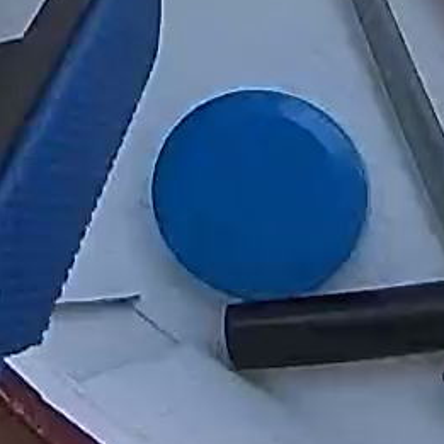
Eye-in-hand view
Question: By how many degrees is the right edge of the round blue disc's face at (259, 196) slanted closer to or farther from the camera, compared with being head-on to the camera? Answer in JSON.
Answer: {"direction": "closer", "degrees": 14}

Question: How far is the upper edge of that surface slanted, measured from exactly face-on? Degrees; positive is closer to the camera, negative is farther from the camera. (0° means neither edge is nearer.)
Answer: -3

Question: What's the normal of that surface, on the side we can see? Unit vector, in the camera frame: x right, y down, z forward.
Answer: (-0.28, -0.03, -0.96)

